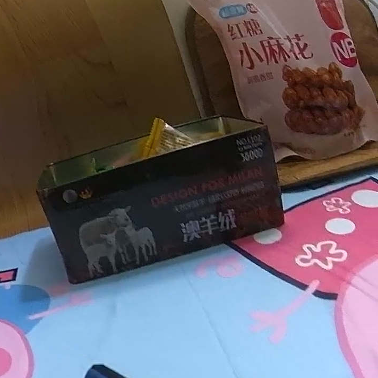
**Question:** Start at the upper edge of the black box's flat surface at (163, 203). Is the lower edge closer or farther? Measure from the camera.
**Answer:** Farther

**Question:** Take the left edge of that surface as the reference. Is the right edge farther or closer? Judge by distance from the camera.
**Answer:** Farther

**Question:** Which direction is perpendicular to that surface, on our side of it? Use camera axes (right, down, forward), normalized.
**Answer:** [0.27, 0.23, -0.93]

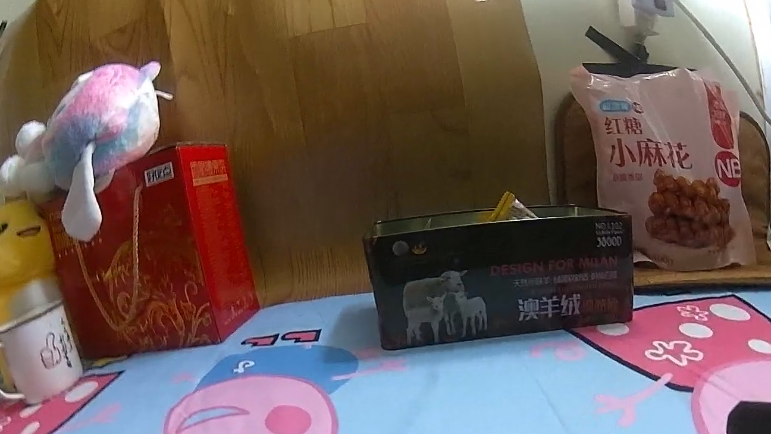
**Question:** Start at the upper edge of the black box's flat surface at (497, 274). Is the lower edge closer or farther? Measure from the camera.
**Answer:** Farther

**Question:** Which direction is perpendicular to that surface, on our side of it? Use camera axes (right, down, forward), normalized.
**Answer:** [-0.02, 0.08, -1.00]

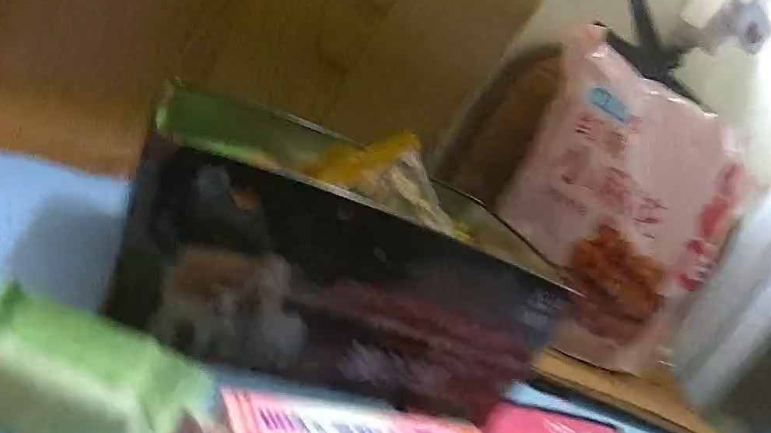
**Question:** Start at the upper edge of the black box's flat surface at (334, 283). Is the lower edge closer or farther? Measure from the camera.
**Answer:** Farther

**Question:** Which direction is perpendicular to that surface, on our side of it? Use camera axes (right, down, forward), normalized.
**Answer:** [0.30, 0.39, -0.87]

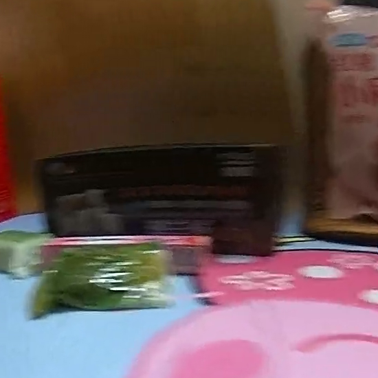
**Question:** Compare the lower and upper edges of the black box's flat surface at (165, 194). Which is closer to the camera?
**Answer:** Upper

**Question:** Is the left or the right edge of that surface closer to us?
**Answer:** Right

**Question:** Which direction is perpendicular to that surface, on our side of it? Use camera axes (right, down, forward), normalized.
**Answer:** [-0.27, 0.14, -0.95]

